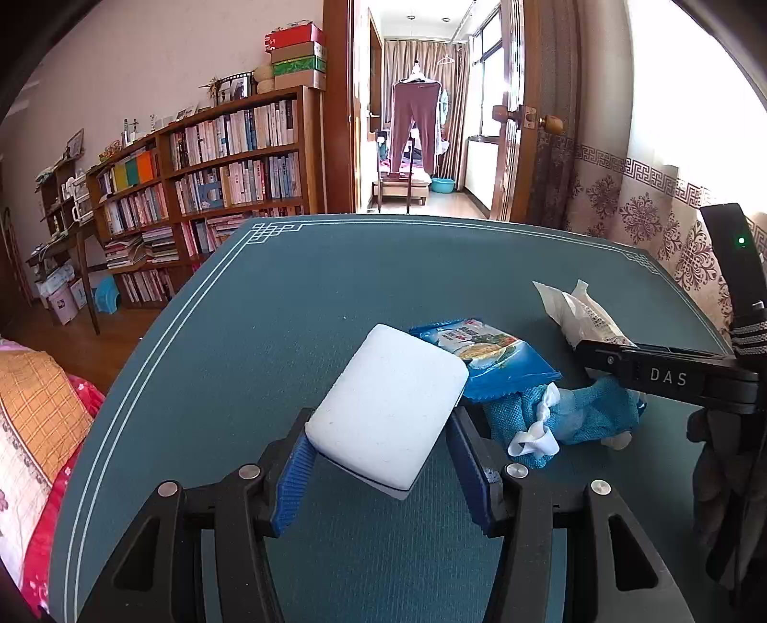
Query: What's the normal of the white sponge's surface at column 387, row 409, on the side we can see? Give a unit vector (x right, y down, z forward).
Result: (0.07, -0.66, -0.75)
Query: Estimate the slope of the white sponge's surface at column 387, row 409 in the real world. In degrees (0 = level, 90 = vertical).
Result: 11 deg
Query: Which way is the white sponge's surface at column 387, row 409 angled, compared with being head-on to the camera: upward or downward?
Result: up
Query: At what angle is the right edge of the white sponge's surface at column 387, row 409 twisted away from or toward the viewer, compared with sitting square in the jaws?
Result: away by 4 deg
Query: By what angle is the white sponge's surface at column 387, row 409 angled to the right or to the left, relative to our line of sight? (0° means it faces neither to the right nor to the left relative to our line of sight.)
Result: right by 5 deg
